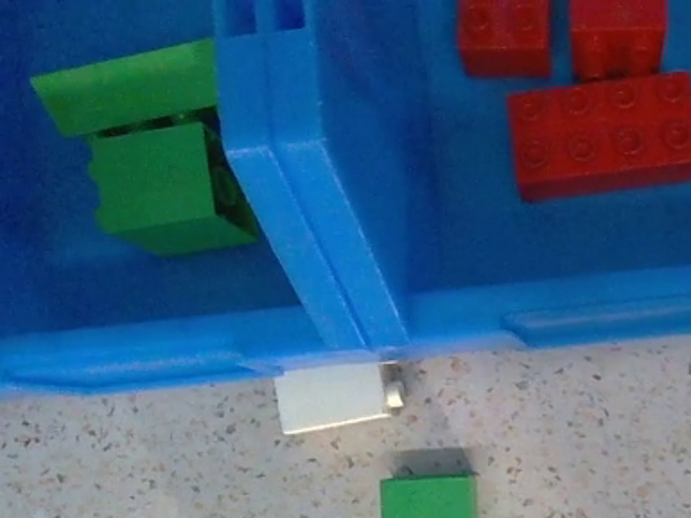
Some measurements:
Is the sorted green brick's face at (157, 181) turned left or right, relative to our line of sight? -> Left
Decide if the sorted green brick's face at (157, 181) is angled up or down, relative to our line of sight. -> Up
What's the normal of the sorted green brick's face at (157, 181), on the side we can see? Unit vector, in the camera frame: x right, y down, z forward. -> x=-0.32, y=-0.22, z=-0.92
